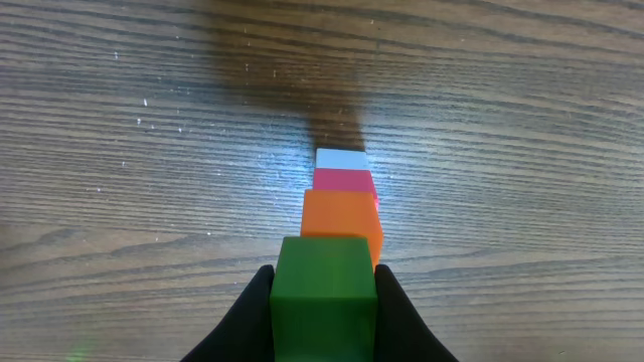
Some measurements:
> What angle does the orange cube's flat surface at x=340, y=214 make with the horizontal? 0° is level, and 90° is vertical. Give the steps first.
Normal (right, down, forward): (0.04, -0.83, -0.55)
Up: (0.00, 0.46, -0.89)
Result: 84 degrees
